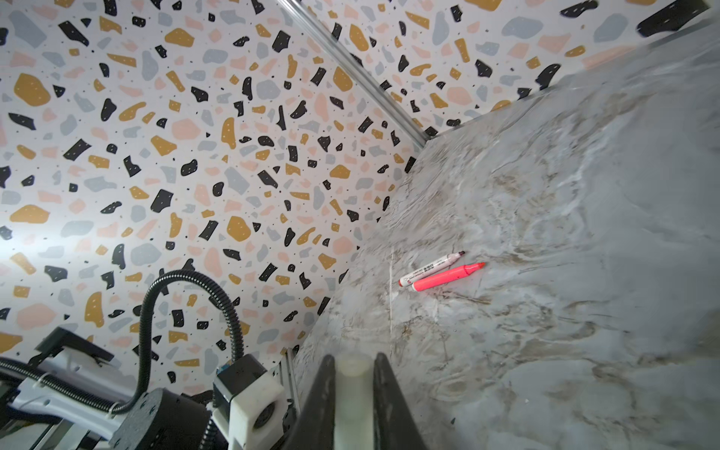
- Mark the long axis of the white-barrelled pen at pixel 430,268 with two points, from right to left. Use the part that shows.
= 464,252 and 398,284
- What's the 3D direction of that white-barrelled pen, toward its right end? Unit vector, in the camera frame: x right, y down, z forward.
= x=0.64, y=-0.47, z=-0.61
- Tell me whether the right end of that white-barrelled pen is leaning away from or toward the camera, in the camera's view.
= Toward.
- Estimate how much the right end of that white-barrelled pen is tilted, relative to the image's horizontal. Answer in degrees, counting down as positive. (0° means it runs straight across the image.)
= -26
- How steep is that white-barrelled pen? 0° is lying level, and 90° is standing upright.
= 1 degree.
